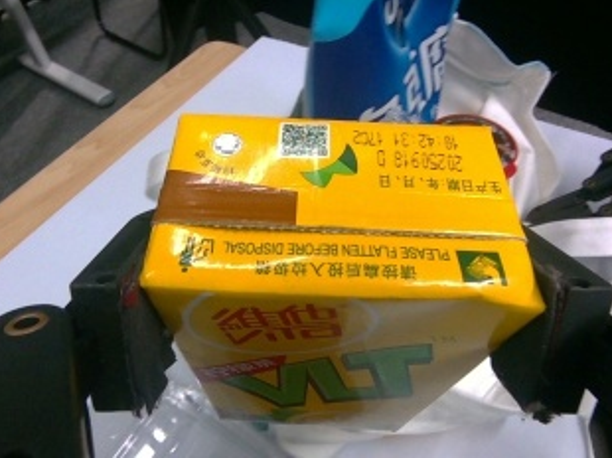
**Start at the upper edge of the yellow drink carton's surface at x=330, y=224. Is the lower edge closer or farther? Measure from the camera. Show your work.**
Normal (right, down, forward): (0.05, -0.48, -0.88)
Result: closer

